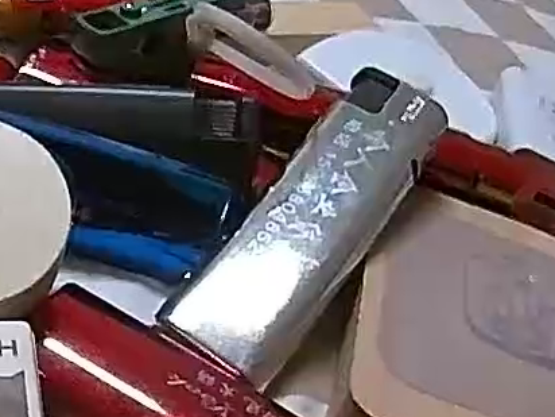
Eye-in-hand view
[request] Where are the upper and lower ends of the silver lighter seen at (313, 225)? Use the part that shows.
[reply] (410, 81) and (209, 367)
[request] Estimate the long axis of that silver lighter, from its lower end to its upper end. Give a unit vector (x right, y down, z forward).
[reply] x=0.50, y=-0.65, z=0.58
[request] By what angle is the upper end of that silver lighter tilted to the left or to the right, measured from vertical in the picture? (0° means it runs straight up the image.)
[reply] right by 35 degrees
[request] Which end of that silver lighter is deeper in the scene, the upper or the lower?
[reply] upper
